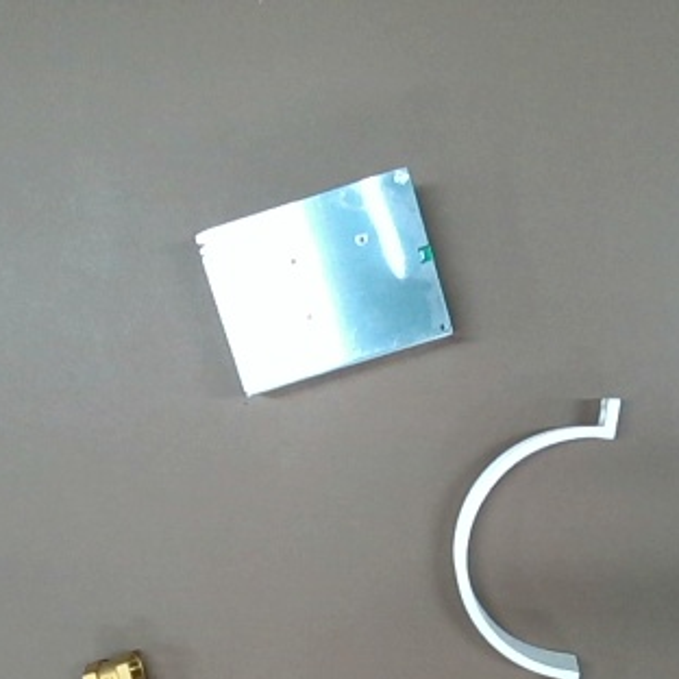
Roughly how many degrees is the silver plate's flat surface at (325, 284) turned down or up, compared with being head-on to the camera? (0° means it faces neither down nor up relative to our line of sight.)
Up by 5°

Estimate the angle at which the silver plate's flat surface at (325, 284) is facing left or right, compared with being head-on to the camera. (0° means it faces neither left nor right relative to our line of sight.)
Left by 5°

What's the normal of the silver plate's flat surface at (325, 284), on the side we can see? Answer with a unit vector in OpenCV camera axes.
(-0.08, -0.02, -1.00)

